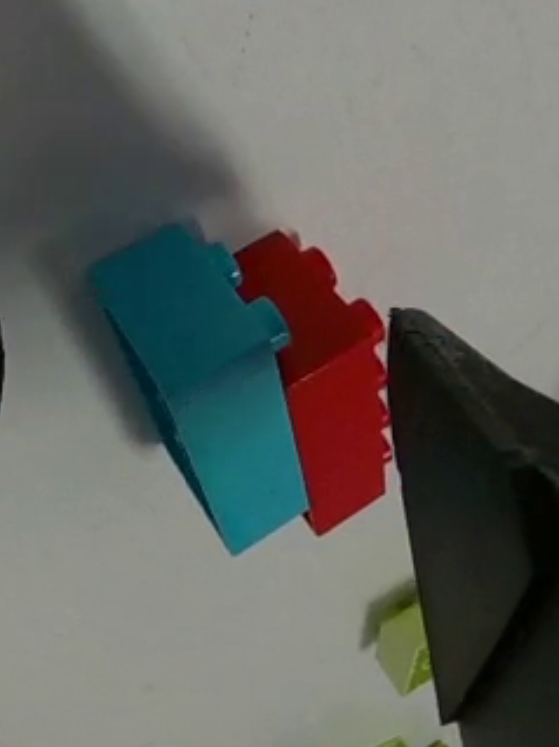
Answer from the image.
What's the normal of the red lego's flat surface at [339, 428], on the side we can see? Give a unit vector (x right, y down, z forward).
x=0.52, y=0.64, z=-0.57
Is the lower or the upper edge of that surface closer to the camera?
upper
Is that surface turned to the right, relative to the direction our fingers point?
yes
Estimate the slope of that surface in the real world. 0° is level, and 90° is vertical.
4 degrees
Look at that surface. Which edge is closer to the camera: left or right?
left
